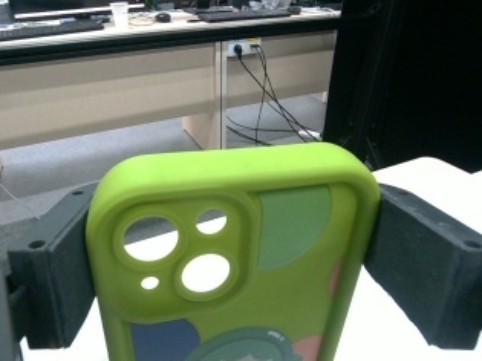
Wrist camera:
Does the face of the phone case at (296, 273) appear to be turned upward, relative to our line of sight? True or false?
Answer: False.
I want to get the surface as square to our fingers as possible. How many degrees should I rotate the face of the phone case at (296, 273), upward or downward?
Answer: Turn it 7° up.
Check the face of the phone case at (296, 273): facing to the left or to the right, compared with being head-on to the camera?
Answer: Right.
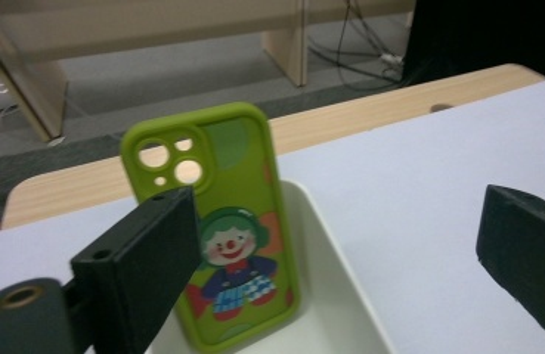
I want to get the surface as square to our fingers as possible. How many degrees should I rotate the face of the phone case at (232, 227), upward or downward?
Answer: Turn it 4° up.
